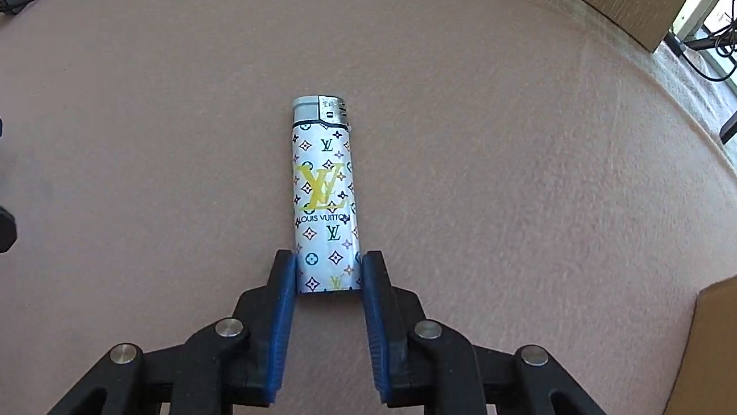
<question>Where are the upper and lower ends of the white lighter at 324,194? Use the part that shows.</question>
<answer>315,95 and 332,292</answer>
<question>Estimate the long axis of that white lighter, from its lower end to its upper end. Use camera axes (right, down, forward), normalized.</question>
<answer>[-0.12, -0.95, 0.29]</answer>
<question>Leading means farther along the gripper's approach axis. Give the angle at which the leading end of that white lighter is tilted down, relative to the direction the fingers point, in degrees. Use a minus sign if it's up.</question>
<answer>-51</answer>
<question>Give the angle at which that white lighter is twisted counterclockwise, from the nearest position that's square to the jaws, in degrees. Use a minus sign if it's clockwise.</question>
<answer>6</answer>
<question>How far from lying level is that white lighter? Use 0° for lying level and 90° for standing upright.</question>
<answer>2°</answer>
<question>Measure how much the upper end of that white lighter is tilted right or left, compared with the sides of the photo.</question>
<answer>5° left</answer>
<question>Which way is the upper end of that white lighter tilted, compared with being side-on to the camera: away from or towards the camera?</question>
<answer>Away from the camera</answer>
